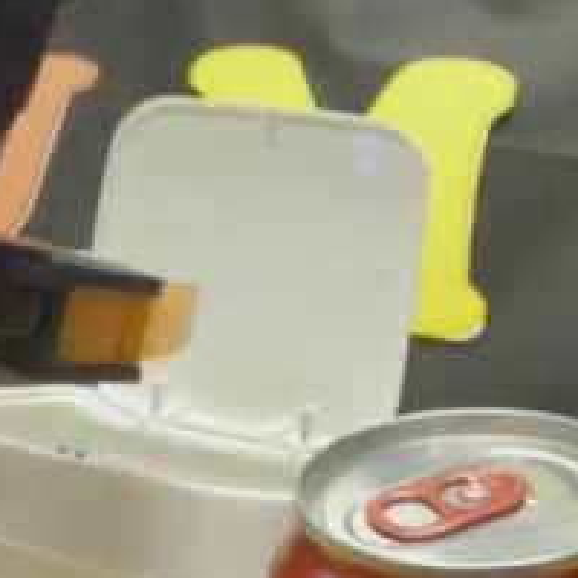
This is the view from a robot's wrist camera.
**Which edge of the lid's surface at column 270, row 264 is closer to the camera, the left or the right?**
The right edge.

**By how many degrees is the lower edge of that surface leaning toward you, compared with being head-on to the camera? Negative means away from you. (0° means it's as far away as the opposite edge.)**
-3

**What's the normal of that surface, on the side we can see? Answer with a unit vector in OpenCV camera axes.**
[-0.29, 0.08, -0.95]

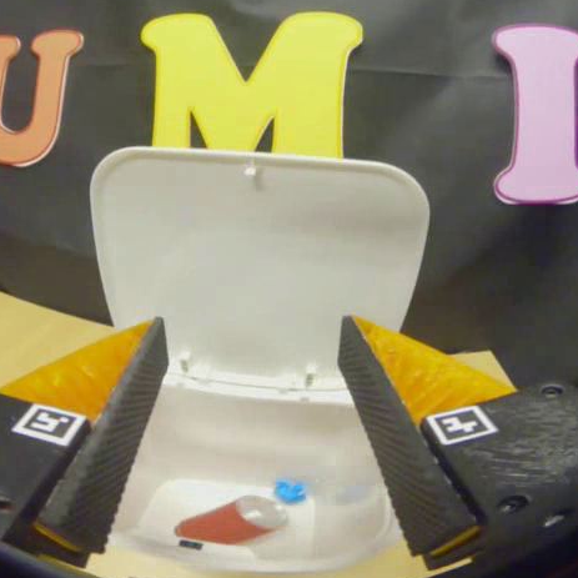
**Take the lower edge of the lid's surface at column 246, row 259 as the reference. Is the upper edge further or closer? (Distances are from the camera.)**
Closer.

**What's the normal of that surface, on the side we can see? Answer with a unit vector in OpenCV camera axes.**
[-0.01, 0.60, -0.80]

